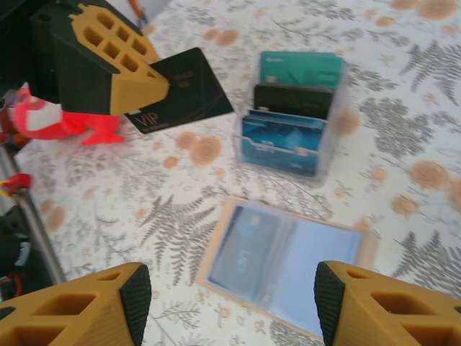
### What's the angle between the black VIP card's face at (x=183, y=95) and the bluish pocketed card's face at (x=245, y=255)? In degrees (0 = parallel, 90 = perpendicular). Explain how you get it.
Normal (right, down, forward): [-0.11, 0.78, -0.61]
Other normal: [-0.38, -0.39, -0.84]
Result: 75°

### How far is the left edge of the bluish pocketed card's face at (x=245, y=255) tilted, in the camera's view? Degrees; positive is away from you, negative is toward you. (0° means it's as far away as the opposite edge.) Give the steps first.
Normal (right, down, forward): [-0.38, -0.39, -0.84]
Result: 20

